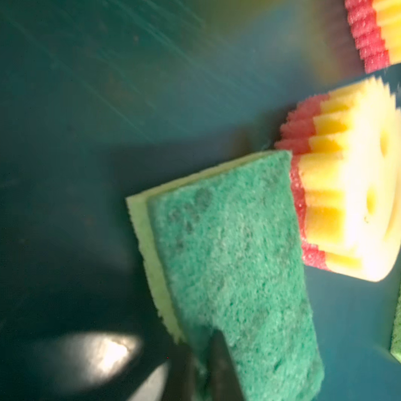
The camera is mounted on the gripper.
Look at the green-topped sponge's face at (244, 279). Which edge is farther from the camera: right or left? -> The right edge.
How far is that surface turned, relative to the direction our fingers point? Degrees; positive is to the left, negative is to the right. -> -38
